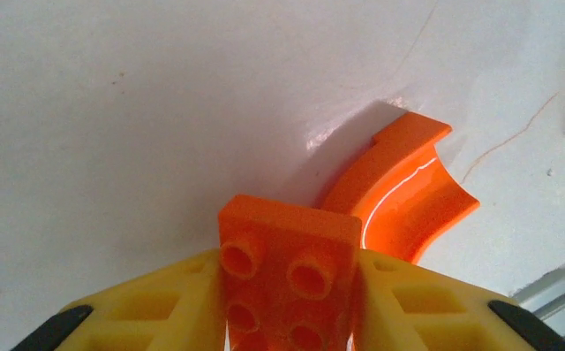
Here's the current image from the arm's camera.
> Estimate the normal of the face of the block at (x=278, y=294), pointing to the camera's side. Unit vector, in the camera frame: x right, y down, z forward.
x=-0.28, y=0.42, z=-0.86
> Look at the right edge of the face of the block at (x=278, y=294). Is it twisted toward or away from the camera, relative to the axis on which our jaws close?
toward
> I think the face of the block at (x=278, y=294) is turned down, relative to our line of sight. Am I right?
yes
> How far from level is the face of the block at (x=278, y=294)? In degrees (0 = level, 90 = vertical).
33 degrees
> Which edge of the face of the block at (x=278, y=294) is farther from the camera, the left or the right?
left
